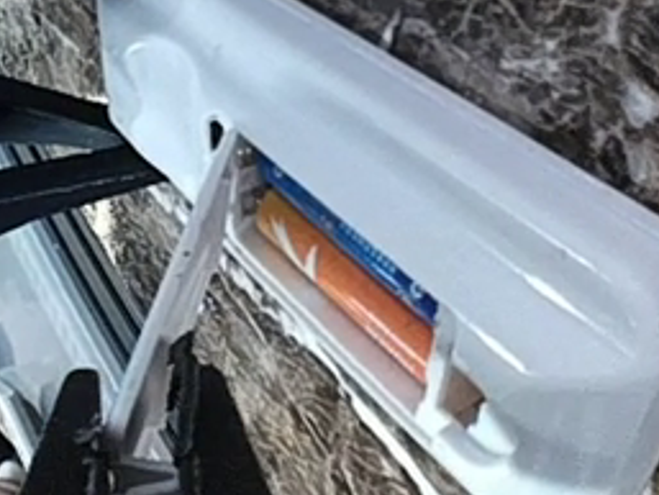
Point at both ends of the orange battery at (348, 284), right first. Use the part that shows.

(439, 365) and (258, 203)

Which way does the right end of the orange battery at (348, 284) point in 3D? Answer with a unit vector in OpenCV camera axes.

[0.59, 0.52, -0.61]

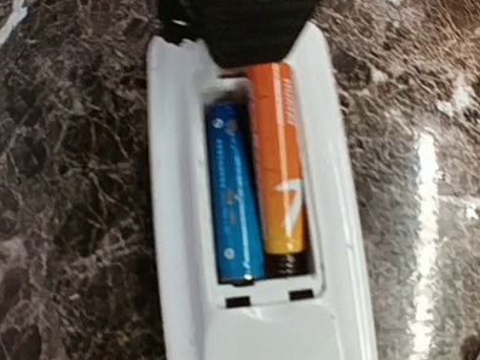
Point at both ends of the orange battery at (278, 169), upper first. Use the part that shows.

(268, 64) and (288, 274)

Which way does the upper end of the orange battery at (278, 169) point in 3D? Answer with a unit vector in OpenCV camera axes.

[-0.09, -0.99, 0.08]

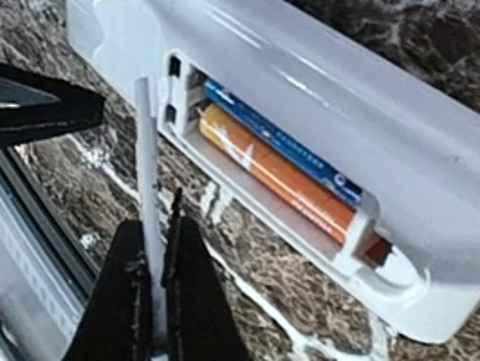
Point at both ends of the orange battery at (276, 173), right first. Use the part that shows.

(353, 230) and (201, 114)

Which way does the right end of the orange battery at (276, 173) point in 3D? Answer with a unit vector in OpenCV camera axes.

[0.65, 0.55, -0.51]

